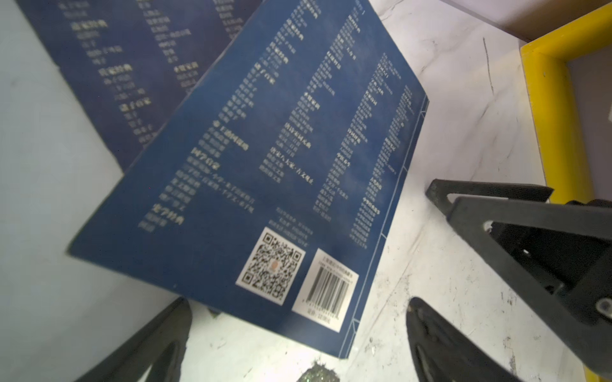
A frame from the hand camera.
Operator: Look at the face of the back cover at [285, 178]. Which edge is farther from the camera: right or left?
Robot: The right edge.
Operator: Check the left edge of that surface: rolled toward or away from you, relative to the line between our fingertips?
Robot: Toward me.
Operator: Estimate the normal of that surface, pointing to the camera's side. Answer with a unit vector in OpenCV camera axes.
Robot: (0.55, -0.04, -0.83)
